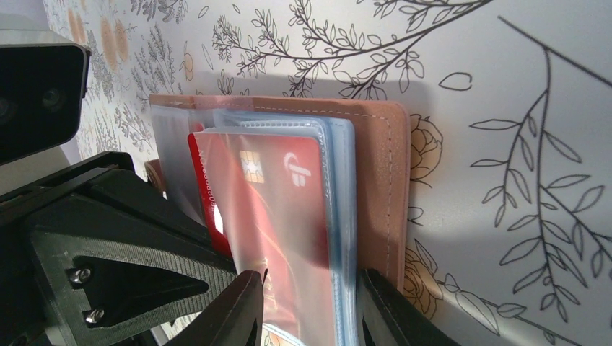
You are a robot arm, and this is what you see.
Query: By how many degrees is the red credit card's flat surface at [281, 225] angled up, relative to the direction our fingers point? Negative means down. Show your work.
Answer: Normal (right, down, forward): [-0.65, 0.29, -0.70]
Fingers: [0.03, -0.42, 0.91]
Result: 4
